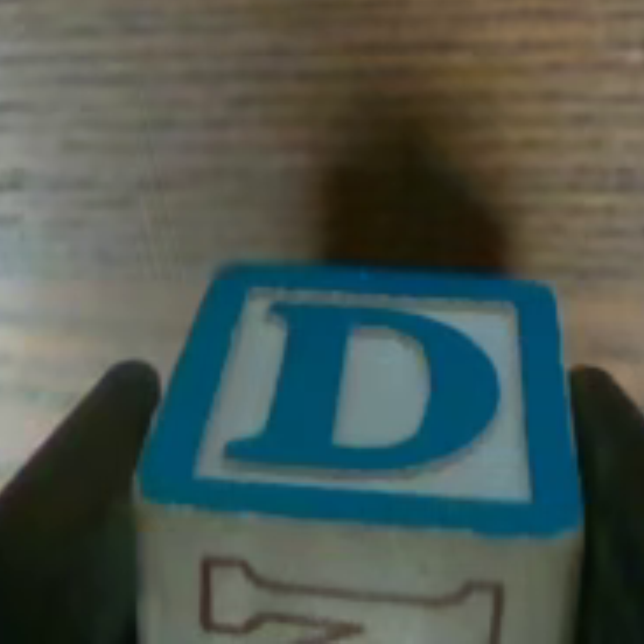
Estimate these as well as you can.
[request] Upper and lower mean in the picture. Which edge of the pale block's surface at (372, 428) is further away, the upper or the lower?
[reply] The upper edge.
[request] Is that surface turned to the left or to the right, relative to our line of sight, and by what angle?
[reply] 3° to the right.
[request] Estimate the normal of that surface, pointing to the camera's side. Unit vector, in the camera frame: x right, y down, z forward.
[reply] (0.01, -0.79, -0.62)
